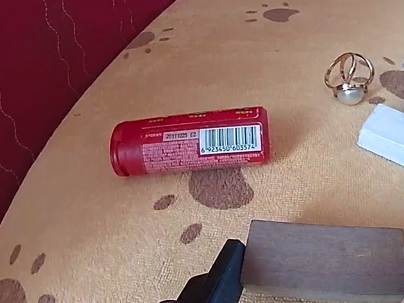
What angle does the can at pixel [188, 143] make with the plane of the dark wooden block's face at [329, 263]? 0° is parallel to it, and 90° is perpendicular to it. 7°
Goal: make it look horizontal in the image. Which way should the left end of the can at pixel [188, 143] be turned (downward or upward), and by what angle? Turn it upward by 7°
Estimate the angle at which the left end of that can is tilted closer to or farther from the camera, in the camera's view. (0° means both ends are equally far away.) Farther from the camera by 14°
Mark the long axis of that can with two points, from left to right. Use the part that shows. [109, 153] and [269, 134]
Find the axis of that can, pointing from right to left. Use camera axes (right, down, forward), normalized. [-0.98, 0.10, 0.20]
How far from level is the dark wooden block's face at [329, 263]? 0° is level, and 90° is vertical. 9°
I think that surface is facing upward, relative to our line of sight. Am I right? Yes
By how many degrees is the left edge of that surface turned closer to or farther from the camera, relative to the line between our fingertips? Farther from the camera by 3°
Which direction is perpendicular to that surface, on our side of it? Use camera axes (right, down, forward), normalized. [-0.33, -0.59, -0.73]
